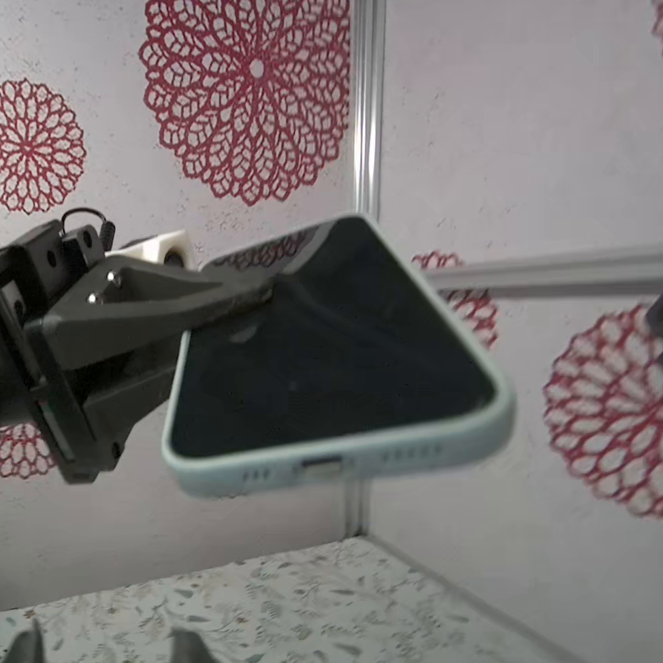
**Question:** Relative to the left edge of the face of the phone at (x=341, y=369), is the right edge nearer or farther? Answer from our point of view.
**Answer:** nearer

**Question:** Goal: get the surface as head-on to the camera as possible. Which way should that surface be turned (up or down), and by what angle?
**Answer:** turn it down by 58°

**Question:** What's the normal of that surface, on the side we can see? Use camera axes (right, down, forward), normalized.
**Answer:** x=-0.18, y=-0.87, z=-0.46

